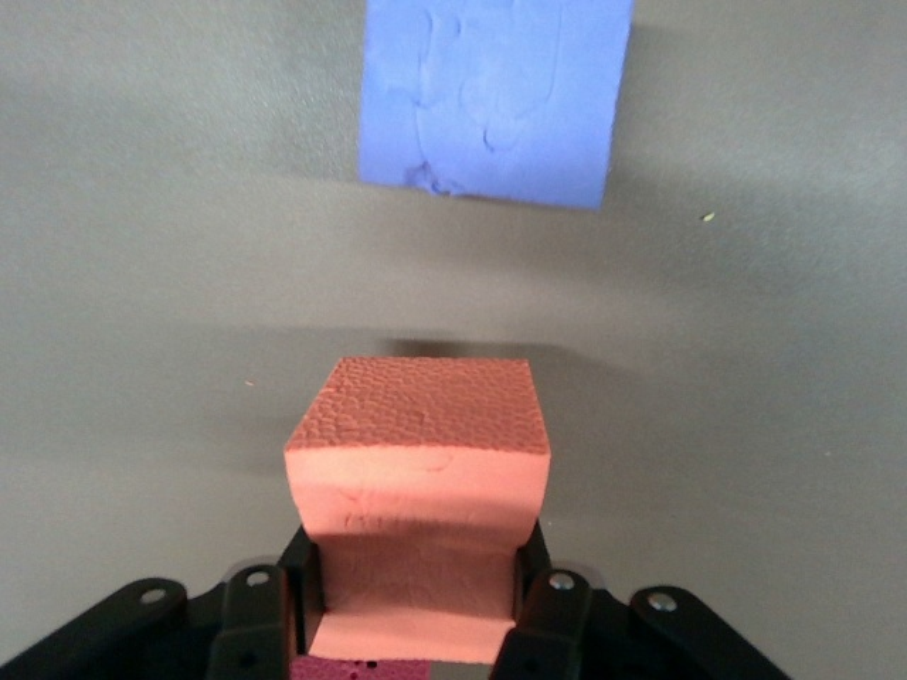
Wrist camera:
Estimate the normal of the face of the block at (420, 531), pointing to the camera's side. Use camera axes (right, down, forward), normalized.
x=-0.02, y=0.35, z=-0.94
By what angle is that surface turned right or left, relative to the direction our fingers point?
Left by 1 degree
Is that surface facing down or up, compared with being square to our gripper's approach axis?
Down
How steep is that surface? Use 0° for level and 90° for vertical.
3 degrees
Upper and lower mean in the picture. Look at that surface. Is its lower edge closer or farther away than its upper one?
Farther away
